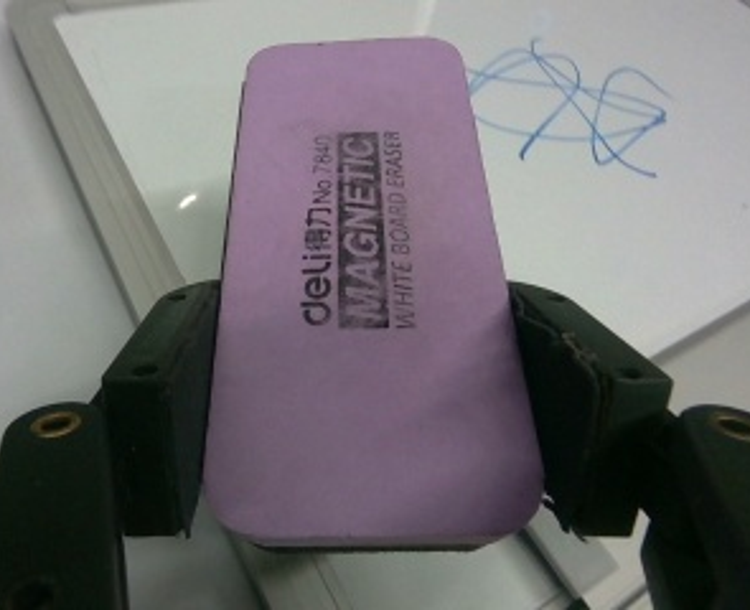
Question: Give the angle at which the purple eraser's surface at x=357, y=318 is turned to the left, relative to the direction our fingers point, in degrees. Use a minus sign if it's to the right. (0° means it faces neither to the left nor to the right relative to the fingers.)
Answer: 1

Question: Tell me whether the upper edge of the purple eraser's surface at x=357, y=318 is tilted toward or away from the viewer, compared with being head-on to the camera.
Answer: away

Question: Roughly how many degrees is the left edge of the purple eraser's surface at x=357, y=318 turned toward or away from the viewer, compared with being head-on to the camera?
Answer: 5° toward

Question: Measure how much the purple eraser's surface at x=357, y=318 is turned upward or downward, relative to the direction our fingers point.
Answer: 45° up

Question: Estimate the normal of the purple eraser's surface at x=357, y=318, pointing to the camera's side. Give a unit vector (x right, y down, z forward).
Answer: x=0.10, y=-0.44, z=-0.89

